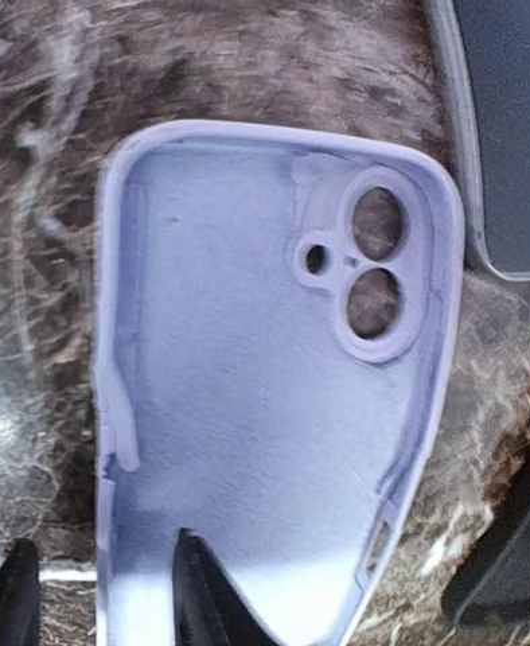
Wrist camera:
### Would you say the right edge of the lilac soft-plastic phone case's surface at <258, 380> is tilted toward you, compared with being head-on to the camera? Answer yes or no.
no

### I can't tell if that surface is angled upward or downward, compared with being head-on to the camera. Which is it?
down

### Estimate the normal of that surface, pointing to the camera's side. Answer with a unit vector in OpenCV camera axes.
(0.31, 0.22, -0.93)

